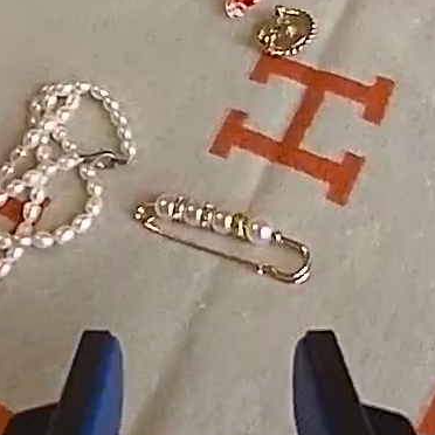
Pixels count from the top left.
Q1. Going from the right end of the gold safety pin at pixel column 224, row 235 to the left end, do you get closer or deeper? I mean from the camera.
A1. Deeper

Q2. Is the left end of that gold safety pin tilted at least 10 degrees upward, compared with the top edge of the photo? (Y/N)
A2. Y

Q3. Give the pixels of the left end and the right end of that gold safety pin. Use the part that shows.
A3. column 137, row 202 and column 311, row 267

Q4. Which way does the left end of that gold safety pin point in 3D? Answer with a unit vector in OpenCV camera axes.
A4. [-0.90, -0.33, 0.28]

